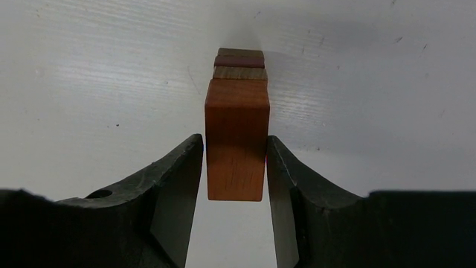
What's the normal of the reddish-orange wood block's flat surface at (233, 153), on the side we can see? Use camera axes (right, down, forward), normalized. [-0.02, 0.54, -0.84]
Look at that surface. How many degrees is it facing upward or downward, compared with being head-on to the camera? downward by 37°
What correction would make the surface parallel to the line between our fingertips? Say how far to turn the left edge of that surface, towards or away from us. turn it away from us by 1°
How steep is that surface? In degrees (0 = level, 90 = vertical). 2°
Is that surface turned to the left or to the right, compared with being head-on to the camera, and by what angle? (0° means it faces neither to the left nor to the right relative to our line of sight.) to the left by 2°
